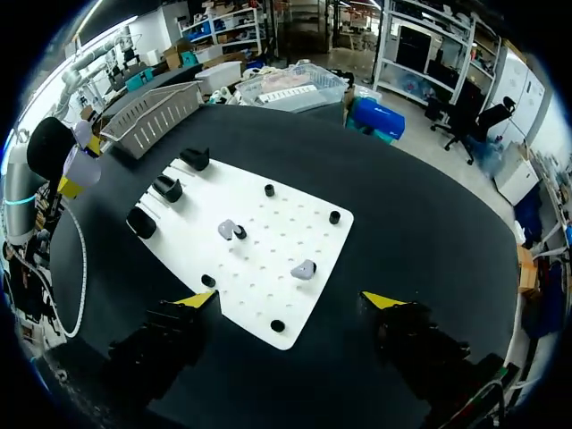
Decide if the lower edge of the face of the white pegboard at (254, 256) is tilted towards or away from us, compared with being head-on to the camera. Towards
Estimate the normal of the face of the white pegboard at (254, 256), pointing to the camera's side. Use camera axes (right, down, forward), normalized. x=-0.07, y=-0.52, z=-0.85
